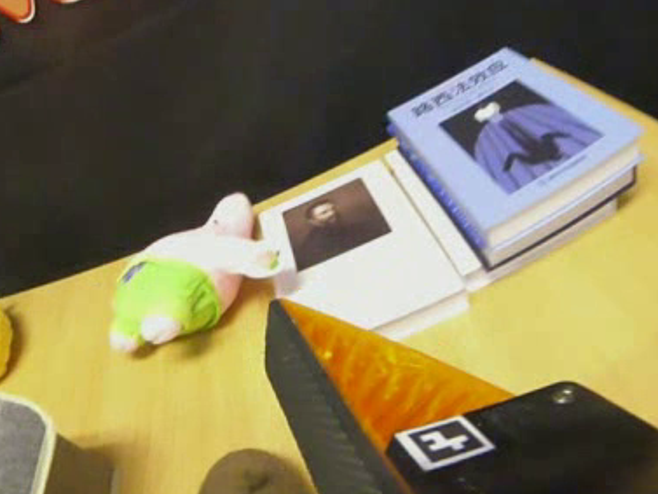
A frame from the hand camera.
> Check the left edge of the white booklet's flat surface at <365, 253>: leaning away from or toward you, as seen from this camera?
Away from me.
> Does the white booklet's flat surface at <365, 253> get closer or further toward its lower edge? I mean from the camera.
Closer.
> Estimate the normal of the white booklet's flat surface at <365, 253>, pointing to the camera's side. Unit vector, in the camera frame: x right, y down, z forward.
x=-0.35, y=-0.66, z=-0.67
